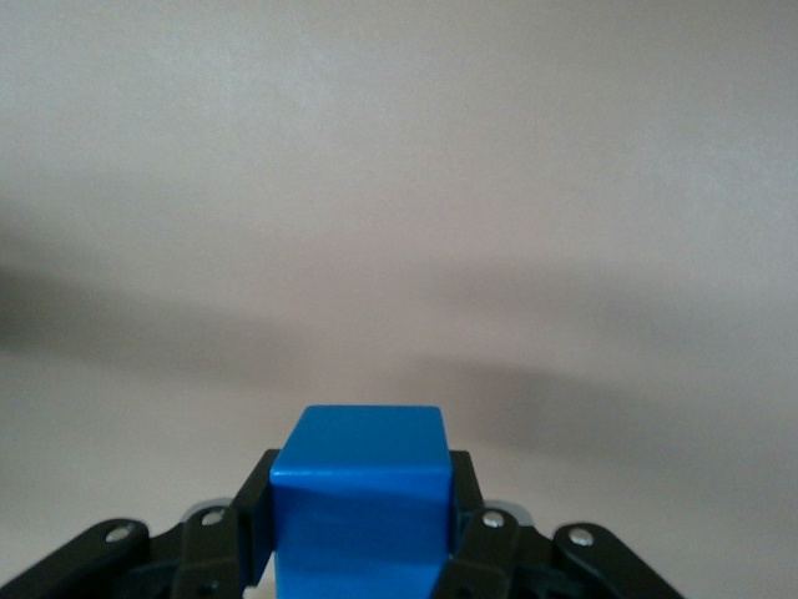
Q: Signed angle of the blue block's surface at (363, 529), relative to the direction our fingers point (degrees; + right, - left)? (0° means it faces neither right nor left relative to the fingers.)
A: 1
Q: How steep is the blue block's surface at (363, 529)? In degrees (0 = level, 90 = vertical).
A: 8 degrees.
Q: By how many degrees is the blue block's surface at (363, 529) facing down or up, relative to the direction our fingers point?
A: 2 degrees down.
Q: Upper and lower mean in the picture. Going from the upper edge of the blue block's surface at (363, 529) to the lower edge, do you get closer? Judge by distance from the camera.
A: No.
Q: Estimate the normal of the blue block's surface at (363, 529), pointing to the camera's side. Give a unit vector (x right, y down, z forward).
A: x=0.03, y=0.15, z=-0.99
